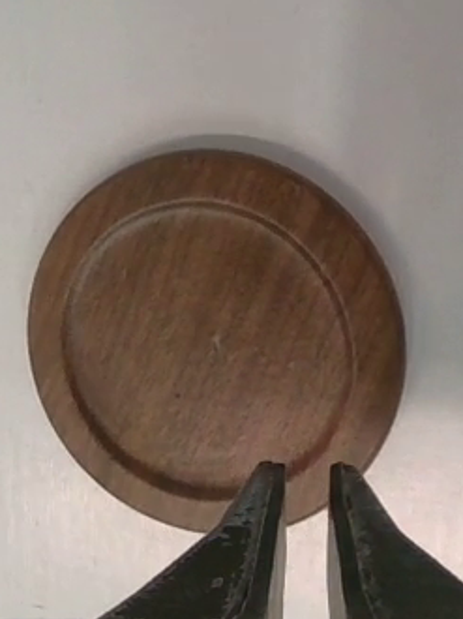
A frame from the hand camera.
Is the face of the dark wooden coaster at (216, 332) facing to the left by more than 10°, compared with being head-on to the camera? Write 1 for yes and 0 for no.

1

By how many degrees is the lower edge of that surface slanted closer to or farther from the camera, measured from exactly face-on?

12° farther from the camera.

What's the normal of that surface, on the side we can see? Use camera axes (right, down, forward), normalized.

x=-0.30, y=0.17, z=-0.94

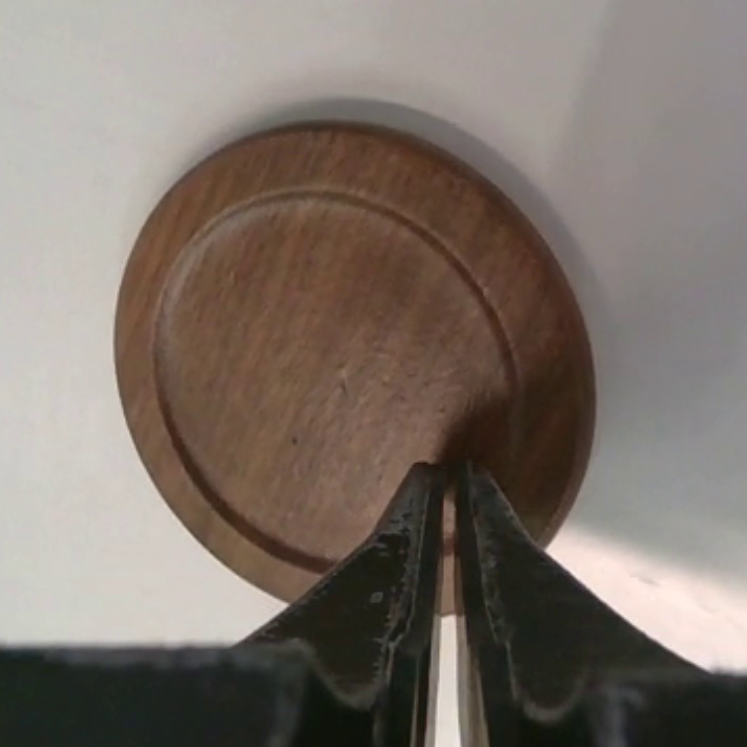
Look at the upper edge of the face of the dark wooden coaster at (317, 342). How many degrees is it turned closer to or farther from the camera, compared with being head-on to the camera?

15° closer to the camera.

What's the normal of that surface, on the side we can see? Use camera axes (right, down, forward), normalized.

x=-0.43, y=0.26, z=-0.87

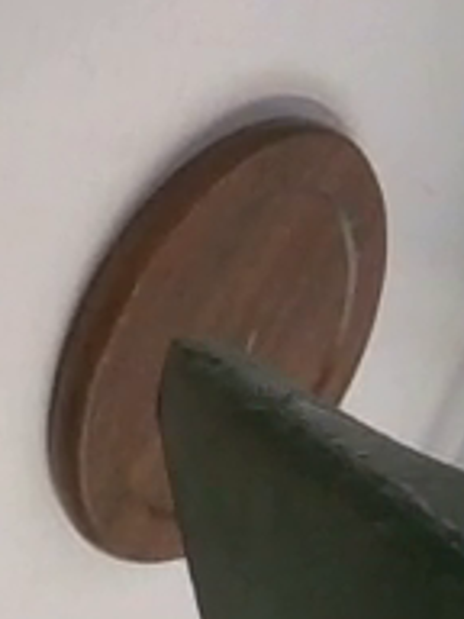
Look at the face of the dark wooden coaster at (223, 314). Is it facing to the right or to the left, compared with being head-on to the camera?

To the right.

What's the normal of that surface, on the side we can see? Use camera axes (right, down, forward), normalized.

x=0.78, y=0.36, z=-0.50

